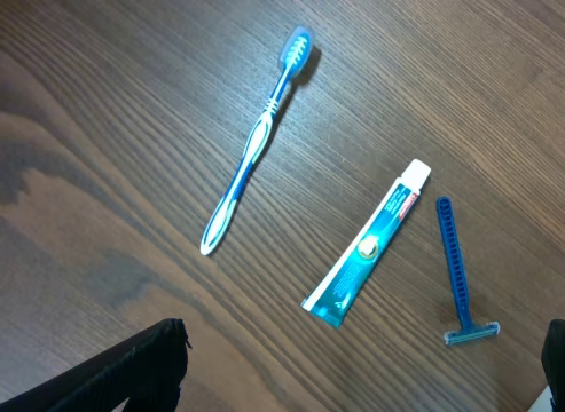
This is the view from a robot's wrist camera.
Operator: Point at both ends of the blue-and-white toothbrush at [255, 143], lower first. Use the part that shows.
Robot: [205, 255] and [307, 29]
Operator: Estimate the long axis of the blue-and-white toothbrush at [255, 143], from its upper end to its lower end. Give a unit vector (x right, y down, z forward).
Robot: (-0.41, 0.89, 0.19)
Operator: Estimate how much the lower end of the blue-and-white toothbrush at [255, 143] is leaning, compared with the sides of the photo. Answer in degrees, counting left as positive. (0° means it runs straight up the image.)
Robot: 24
